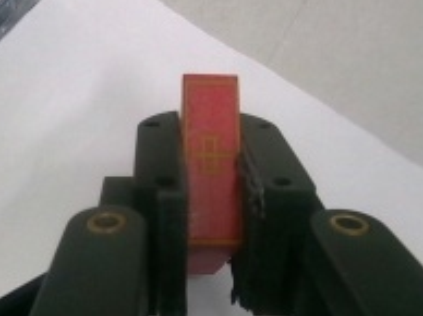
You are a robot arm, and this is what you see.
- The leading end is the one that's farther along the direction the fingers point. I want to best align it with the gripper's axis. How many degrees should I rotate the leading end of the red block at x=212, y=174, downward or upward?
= Turn it 58° down
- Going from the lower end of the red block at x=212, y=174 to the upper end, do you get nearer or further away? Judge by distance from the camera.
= Further away
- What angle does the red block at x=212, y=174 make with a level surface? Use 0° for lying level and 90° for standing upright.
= 1°
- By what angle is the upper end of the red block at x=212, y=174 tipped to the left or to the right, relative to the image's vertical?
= 2° left
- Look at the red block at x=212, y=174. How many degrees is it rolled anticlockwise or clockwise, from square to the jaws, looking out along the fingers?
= 0°
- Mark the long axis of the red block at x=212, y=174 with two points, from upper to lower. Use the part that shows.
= x=209, y=74 and x=215, y=273
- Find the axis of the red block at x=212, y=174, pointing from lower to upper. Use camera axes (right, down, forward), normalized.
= [-0.03, -0.94, 0.34]
